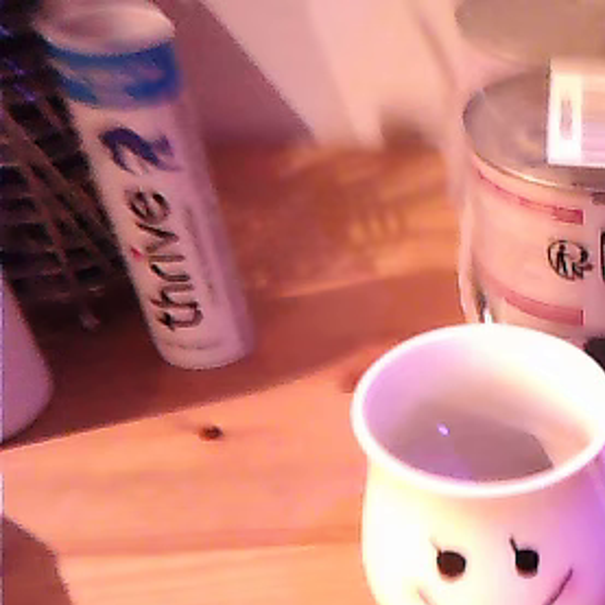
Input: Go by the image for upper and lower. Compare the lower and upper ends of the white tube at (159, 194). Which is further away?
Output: Lower
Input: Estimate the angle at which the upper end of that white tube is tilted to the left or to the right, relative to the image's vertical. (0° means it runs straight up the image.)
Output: 17° left
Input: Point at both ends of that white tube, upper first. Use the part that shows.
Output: (101, 0) and (215, 367)
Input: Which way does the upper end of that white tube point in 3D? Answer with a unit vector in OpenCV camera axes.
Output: [-0.14, -0.79, -0.59]
